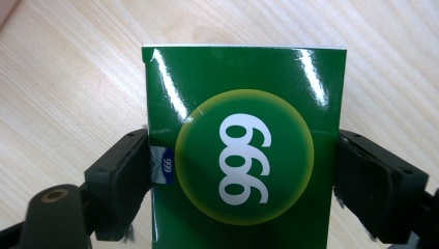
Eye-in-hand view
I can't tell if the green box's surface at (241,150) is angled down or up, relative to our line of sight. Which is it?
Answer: Down
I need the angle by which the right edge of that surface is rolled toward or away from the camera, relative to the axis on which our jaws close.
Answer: Toward the camera by 1°
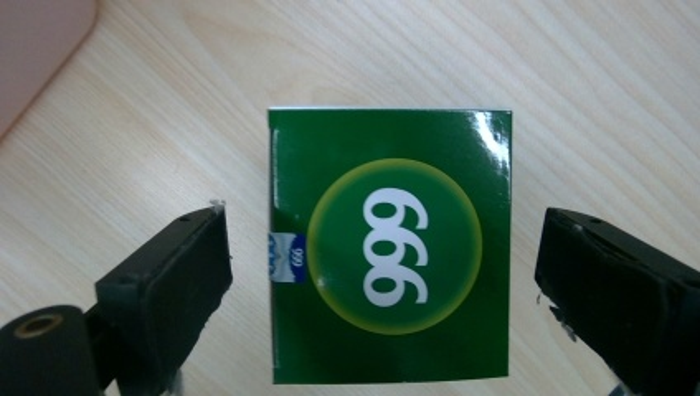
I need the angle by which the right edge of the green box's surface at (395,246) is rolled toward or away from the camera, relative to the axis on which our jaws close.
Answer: Away from the camera by 1°
